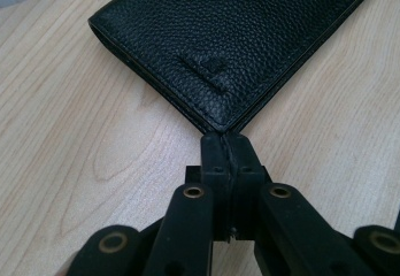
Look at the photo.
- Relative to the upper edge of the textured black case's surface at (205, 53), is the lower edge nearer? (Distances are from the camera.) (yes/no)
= Yes
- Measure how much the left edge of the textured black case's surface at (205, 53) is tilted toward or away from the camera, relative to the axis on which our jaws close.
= 2° toward
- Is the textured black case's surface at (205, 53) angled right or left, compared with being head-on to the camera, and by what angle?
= 5° right
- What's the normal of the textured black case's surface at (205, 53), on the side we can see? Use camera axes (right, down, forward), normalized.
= [0.05, -0.26, -0.96]
